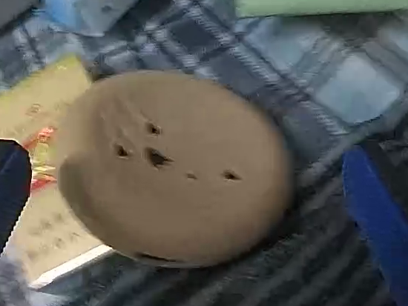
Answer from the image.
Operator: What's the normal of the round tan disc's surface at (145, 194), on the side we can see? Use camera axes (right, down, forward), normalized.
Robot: x=0.26, y=-0.63, z=-0.73
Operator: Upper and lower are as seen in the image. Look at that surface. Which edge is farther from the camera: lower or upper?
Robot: Upper
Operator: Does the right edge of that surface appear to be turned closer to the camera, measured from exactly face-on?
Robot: Nope
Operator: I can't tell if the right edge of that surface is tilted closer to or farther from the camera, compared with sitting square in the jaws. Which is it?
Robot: Farther
